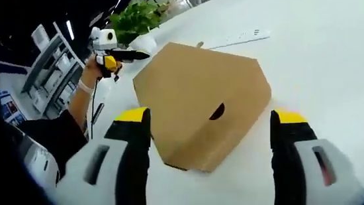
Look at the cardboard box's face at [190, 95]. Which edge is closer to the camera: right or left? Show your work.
Normal (right, down, forward): [-0.61, -0.53, -0.59]
Result: The right edge.
